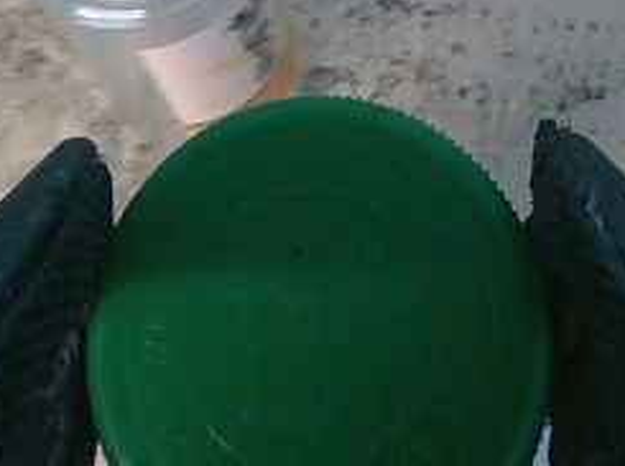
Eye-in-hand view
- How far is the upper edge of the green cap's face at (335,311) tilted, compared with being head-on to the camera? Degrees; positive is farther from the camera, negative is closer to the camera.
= 5
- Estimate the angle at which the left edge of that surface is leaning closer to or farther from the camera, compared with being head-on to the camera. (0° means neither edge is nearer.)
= 2° farther from the camera
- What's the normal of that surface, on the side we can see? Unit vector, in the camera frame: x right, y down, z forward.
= [-0.06, -0.15, -0.99]
